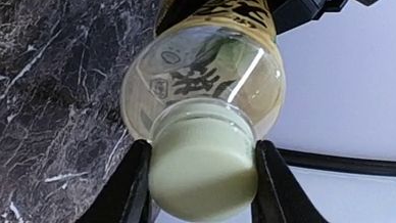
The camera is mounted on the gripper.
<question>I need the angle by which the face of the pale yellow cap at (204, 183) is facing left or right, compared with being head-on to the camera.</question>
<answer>1 deg left</answer>
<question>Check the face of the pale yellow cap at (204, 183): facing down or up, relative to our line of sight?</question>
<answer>down</answer>
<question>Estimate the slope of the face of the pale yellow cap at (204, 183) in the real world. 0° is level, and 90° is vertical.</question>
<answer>72 deg</answer>
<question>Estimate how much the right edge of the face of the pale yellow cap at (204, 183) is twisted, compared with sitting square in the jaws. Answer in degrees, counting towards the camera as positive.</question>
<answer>1</answer>
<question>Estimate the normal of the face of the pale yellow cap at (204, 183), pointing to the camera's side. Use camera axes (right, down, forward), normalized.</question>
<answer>[-0.03, 0.48, -0.88]</answer>
